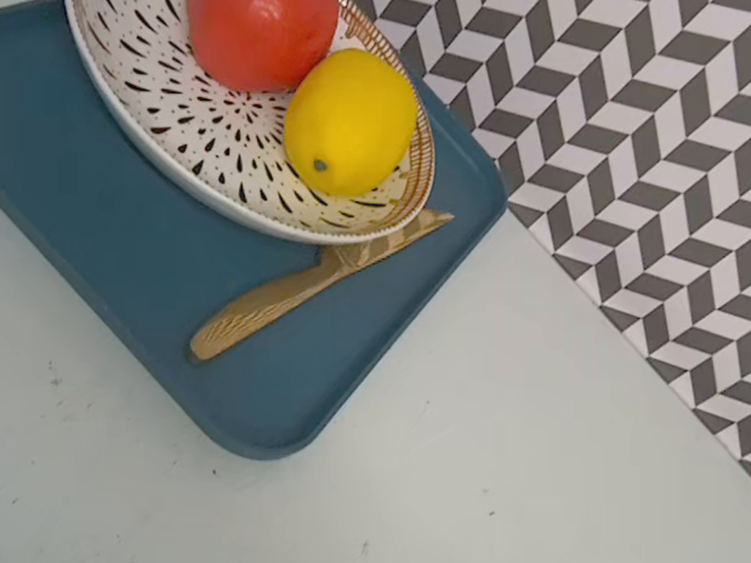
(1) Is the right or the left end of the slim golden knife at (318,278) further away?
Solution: right
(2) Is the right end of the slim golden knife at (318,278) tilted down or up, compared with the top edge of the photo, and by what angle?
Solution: 27 degrees up
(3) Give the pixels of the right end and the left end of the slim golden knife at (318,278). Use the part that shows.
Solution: (448,211) and (186,345)
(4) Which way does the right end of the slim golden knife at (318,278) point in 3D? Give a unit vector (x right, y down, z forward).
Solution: (0.57, -0.30, 0.76)
